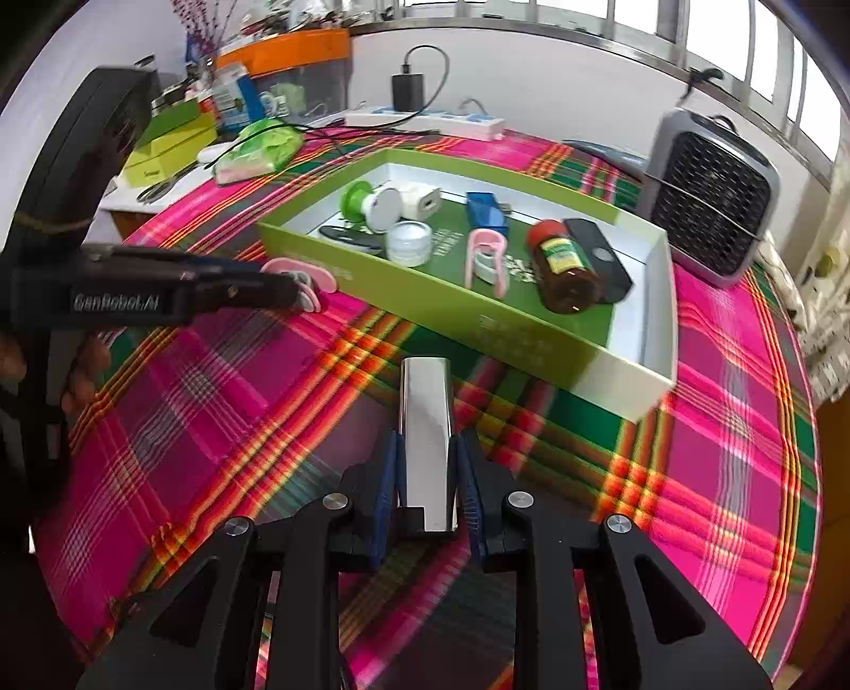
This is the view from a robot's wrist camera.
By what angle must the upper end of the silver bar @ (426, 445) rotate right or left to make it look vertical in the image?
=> Turn it 2° right
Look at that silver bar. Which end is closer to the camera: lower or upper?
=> Lower
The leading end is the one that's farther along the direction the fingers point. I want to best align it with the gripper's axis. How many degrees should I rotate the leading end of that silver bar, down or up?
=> Turn it 38° down
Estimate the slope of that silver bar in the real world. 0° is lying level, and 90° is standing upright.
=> 0°
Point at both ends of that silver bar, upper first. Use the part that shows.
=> (423, 356) and (429, 533)
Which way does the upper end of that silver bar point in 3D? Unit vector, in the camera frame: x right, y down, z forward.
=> (-0.03, -0.78, 0.62)
